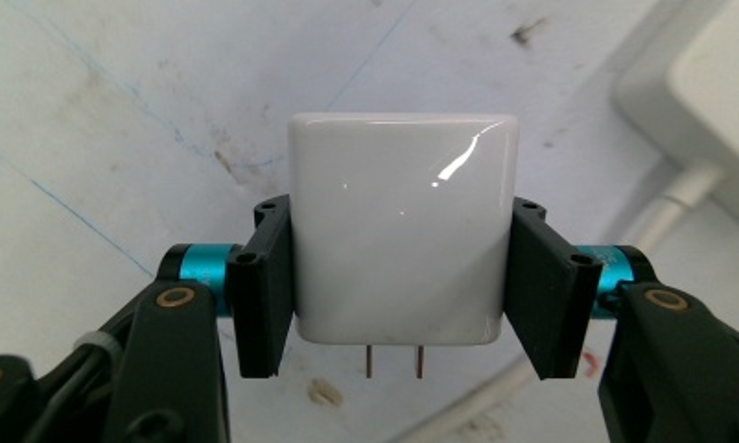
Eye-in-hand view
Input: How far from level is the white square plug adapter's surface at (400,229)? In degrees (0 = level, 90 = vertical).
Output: 7 deg.
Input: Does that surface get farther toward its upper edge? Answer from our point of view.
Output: No.
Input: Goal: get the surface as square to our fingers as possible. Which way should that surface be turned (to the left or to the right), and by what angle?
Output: Turn it 1 deg right.
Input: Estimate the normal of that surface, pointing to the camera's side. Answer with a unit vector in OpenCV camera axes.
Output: [0.01, 0.22, -0.97]
